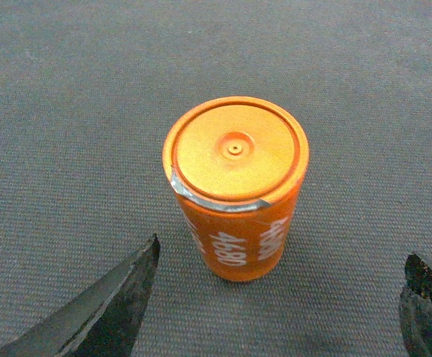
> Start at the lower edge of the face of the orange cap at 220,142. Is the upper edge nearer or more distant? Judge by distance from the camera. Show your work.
Normal (right, down, forward): [-0.04, -0.55, -0.83]
Result: more distant
